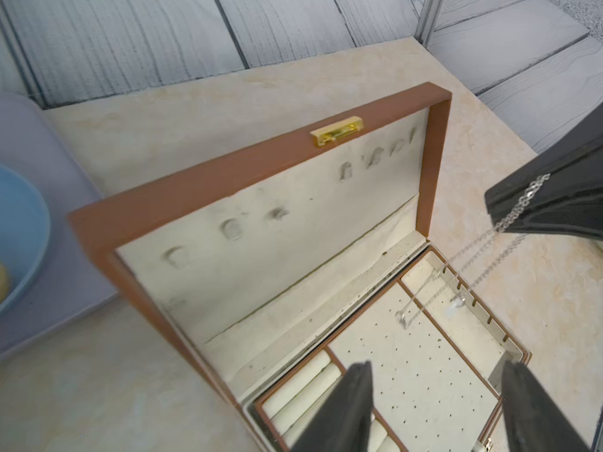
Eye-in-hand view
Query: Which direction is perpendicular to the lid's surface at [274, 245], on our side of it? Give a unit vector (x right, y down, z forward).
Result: (0.54, 0.58, -0.61)
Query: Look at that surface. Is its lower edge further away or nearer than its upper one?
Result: further away
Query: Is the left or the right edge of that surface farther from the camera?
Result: right
